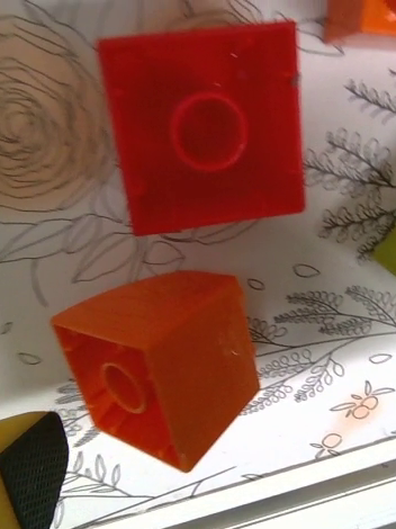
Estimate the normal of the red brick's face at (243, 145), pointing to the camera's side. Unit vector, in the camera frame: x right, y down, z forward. [0.07, 0.34, -0.94]
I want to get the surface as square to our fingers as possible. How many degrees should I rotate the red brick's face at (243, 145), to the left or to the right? turn it 9° left
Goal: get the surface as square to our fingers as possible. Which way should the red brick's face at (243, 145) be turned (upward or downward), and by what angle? turn it 5° down
